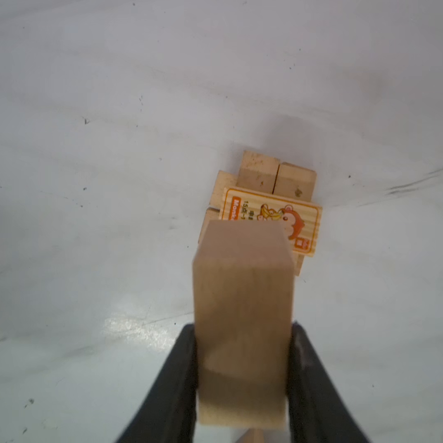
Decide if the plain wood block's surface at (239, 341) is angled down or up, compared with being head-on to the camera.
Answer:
Down.
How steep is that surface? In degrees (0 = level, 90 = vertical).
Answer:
12°.
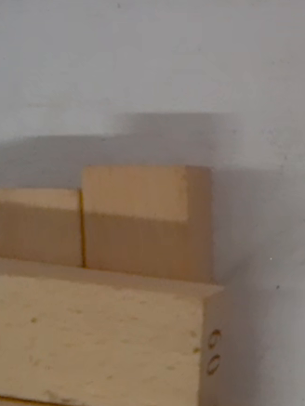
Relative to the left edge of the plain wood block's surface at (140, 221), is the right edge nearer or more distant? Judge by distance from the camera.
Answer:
Nearer.
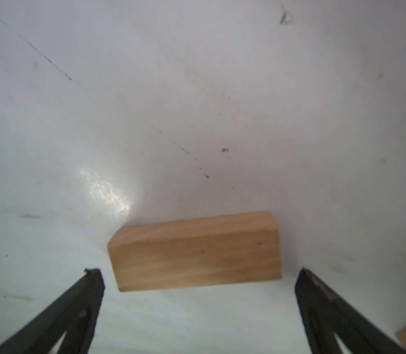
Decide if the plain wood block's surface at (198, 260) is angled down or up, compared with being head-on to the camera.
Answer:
Down.
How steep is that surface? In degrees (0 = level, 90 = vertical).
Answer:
3°.
